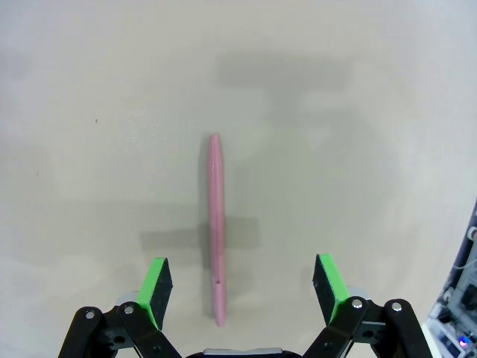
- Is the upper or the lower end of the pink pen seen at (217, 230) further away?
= lower
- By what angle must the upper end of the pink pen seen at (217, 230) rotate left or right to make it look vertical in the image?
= turn it right by 2°
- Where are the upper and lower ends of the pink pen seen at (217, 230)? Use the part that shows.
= (215, 133) and (221, 326)
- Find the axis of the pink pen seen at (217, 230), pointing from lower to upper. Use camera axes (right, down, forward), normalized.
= [0.00, -0.97, -0.24]
